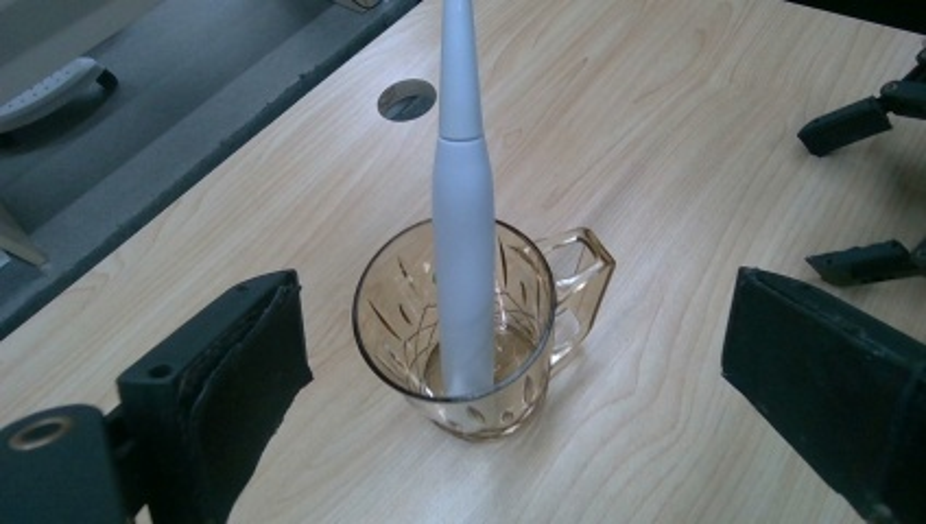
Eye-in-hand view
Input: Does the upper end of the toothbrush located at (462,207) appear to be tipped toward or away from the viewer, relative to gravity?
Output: Away
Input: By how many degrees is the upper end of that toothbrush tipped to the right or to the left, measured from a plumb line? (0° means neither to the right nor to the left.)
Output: Right by 14 deg
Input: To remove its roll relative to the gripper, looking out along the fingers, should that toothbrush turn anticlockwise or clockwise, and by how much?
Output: Turn it clockwise by 1 deg
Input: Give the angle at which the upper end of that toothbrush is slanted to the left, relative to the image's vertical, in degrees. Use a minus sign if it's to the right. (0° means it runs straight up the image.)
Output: 2
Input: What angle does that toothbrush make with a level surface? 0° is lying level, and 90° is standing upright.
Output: 59 deg
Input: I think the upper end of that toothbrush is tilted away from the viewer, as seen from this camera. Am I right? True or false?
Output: False
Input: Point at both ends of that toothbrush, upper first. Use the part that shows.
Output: (457,0) and (467,396)
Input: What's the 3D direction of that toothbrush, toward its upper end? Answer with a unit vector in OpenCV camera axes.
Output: x=-0.03, y=-0.87, z=-0.49
